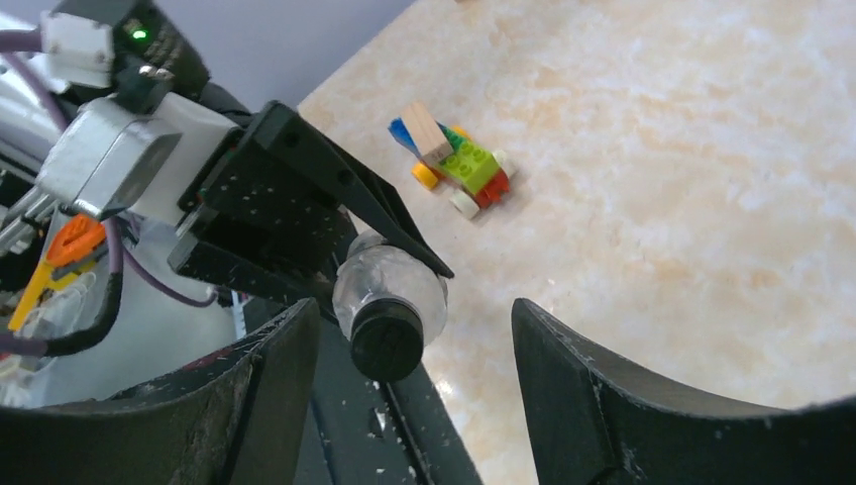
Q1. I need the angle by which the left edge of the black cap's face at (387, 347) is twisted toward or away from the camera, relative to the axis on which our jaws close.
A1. toward by 7 deg

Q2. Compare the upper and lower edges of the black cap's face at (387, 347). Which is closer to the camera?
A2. upper

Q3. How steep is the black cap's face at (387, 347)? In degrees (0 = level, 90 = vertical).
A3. 54 deg

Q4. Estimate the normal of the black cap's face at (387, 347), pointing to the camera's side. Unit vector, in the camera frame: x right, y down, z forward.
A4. x=0.14, y=0.14, z=-0.98

